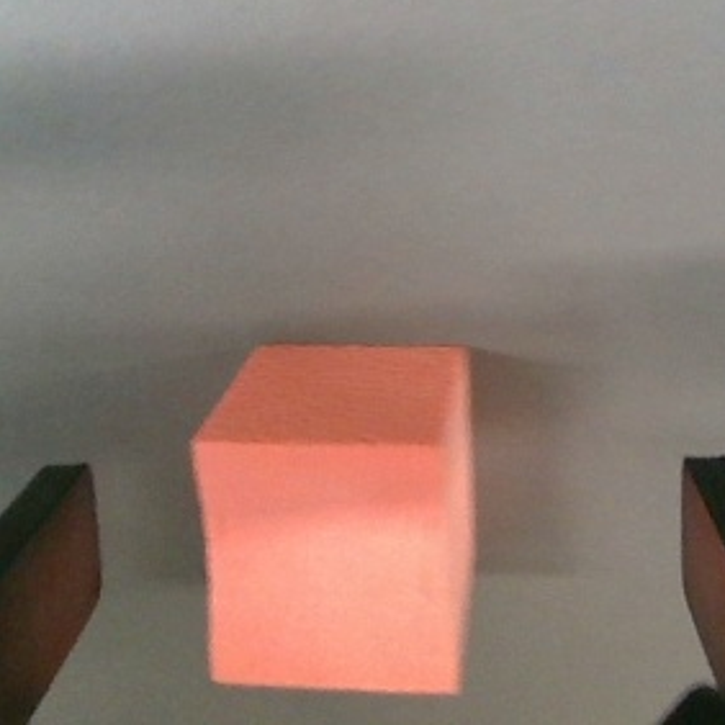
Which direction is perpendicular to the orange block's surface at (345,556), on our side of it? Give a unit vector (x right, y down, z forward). [-0.19, 0.35, -0.92]
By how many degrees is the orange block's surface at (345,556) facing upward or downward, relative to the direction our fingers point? 0°.
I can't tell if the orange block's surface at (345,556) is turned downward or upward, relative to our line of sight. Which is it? Downward.
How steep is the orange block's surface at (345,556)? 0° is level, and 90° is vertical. 2°.
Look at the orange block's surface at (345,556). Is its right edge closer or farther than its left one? Closer.
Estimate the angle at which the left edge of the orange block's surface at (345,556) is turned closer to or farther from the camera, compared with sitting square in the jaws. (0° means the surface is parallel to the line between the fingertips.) Farther from the camera by 6°.
